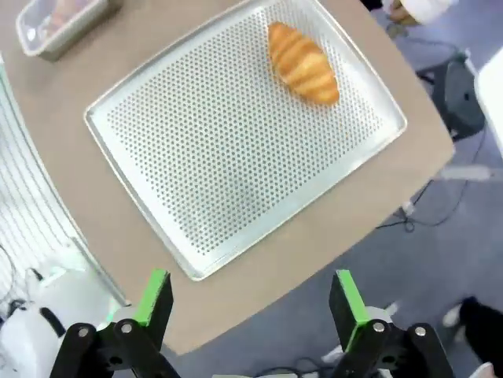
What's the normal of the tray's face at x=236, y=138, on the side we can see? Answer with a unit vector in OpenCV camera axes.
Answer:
(0.06, 0.04, -1.00)
